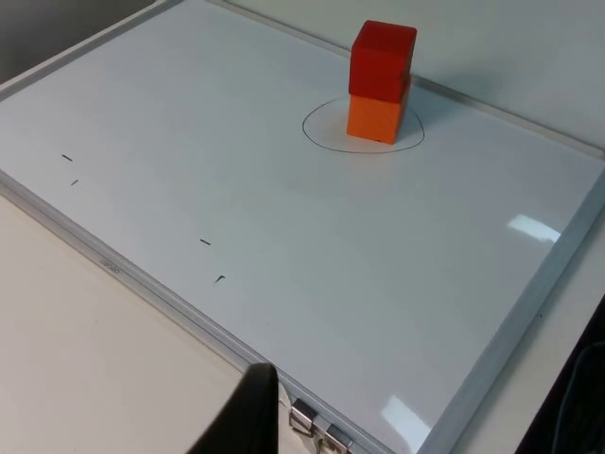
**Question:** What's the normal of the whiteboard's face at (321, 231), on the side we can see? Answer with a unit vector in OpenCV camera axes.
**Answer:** x=-0.03, y=-0.67, z=-0.74

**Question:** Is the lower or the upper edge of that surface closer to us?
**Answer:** Lower.

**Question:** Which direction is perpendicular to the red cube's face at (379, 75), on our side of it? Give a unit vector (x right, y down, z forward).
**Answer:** x=-0.33, y=0.69, z=-0.65

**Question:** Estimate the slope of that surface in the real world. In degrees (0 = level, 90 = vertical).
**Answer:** 88°.

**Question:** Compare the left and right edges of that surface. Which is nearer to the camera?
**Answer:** Right.

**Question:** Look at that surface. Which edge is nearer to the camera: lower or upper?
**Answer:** Upper.

